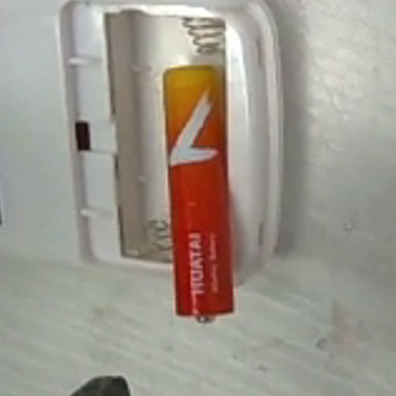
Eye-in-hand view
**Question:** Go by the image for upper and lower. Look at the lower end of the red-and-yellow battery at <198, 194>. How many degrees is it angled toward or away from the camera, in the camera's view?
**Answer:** 2 deg away

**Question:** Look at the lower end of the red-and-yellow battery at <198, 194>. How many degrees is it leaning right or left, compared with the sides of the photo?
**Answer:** 3 deg right

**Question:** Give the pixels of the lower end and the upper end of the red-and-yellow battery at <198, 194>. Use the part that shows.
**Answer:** <204, 319> and <192, 66>

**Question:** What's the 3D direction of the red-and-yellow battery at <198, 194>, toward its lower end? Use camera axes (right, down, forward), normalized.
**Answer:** [0.05, 1.00, 0.03]

